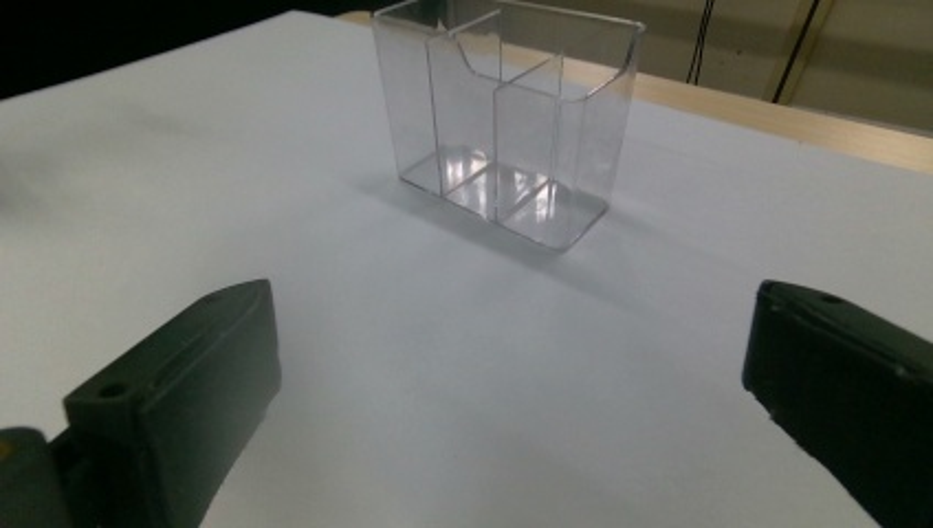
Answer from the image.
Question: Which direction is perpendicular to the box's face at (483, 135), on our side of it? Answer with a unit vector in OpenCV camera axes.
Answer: [-0.66, 0.55, -0.51]

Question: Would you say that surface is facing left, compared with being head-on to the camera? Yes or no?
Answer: yes

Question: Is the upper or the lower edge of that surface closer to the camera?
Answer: the upper edge

